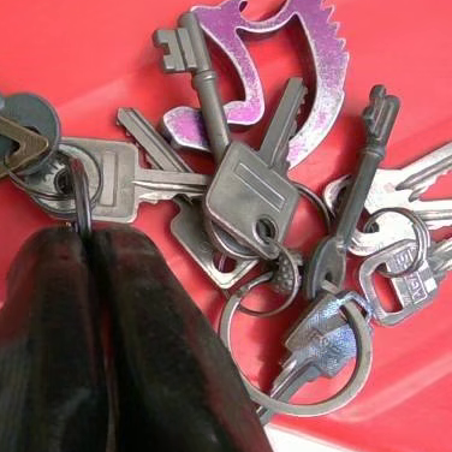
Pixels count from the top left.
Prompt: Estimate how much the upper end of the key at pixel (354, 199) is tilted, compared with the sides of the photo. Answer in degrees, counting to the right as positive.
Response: 21

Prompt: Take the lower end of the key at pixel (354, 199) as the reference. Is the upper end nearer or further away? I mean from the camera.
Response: Further away

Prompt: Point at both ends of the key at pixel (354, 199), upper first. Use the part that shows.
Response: (397, 88) and (314, 300)

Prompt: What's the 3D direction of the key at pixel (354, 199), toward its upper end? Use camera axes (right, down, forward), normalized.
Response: [0.36, -0.86, 0.35]

